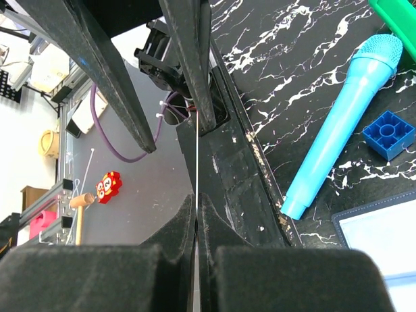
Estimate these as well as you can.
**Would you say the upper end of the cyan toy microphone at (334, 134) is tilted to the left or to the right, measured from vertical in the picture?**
To the right

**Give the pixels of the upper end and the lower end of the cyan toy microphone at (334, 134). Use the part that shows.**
(390, 34) and (288, 216)

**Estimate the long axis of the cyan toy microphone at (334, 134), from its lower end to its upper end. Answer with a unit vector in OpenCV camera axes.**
[0.45, -0.89, -0.09]

